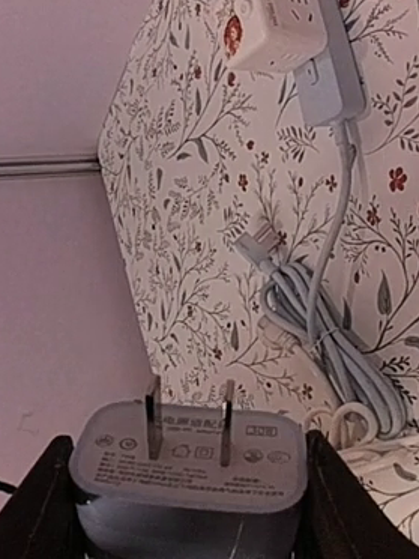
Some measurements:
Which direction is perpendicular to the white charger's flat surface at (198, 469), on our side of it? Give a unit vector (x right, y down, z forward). (0.07, -0.72, -0.69)
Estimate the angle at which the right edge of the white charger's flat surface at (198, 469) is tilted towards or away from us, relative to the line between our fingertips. 3 deg away.
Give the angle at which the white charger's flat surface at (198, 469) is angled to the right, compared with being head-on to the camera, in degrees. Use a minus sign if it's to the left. 4
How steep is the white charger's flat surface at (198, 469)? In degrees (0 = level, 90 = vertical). 81 deg.
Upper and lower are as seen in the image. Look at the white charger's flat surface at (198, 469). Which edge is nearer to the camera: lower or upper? Lower.
